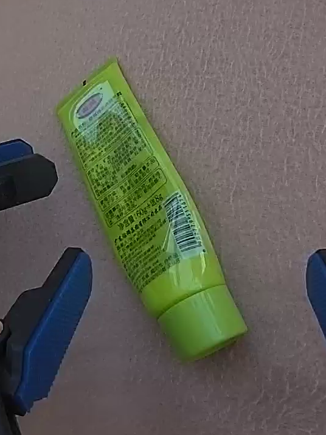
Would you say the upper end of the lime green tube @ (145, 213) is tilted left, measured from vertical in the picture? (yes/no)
Yes.
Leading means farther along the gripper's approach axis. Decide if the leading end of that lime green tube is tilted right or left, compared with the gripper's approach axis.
Left.
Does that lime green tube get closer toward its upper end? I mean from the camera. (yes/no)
No.
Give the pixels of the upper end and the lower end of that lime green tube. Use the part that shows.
(85, 70) and (213, 352)
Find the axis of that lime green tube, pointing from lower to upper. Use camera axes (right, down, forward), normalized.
x=-0.39, y=-0.81, z=0.44
